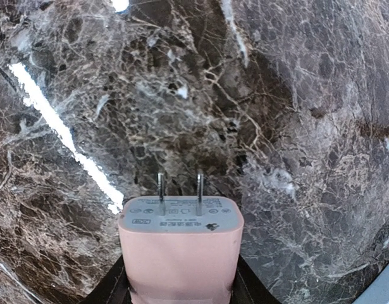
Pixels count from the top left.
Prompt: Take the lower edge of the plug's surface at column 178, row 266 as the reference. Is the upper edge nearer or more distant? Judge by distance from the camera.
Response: nearer

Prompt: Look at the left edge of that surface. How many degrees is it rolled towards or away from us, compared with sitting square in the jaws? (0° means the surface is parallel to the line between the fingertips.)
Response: 2 degrees away from us

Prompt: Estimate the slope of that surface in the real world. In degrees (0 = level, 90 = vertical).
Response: 4 degrees

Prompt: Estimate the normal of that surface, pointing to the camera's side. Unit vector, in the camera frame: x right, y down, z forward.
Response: [0.02, 0.18, -0.98]

